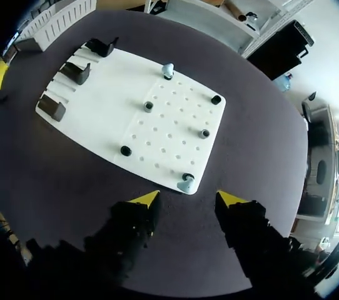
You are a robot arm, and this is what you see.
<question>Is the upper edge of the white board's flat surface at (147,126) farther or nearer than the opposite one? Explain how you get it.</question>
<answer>Normal (right, down, forward): x=0.19, y=-0.12, z=-0.98
Result: farther</answer>
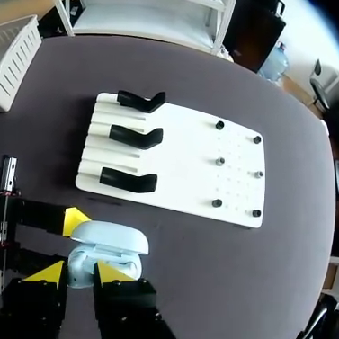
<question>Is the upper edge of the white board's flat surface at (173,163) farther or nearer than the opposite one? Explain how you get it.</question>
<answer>Normal (right, down, forward): x=0.23, y=-0.26, z=-0.94
Result: farther</answer>
